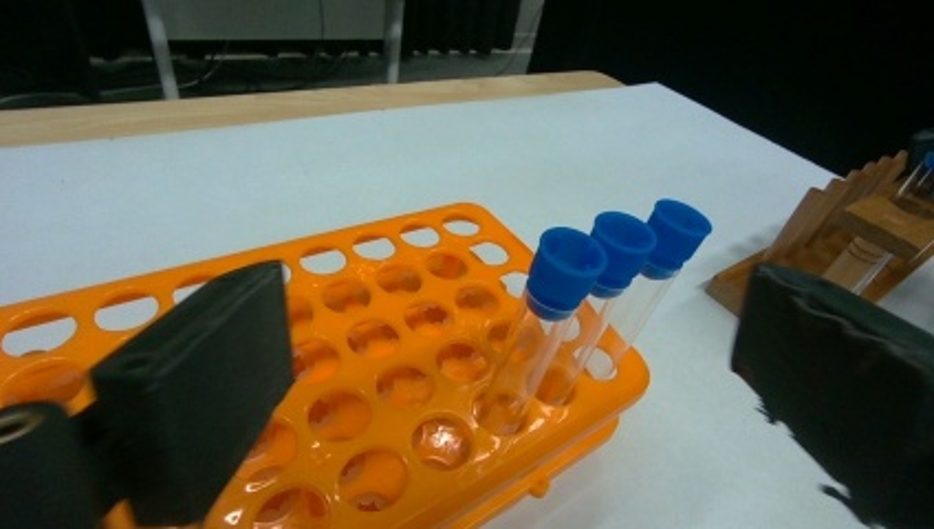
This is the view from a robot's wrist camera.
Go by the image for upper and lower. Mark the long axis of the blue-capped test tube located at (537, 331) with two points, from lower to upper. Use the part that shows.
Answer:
(492, 433) and (580, 232)
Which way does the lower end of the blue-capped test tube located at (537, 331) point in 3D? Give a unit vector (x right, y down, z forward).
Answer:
x=-0.18, y=0.73, z=0.66
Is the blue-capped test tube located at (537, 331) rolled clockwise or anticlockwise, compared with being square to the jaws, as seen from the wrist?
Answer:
Clockwise.
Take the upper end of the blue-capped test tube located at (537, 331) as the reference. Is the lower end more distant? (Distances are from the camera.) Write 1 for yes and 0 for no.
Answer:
1
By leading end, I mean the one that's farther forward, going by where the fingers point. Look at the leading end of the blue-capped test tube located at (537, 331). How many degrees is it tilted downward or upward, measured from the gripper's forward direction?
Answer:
Downward by 66 degrees.
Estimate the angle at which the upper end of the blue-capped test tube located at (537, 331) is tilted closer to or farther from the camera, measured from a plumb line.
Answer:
Closer to the camera by 1 degree.
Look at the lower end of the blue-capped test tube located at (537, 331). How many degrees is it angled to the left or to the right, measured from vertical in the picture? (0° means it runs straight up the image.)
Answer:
To the left by 24 degrees.
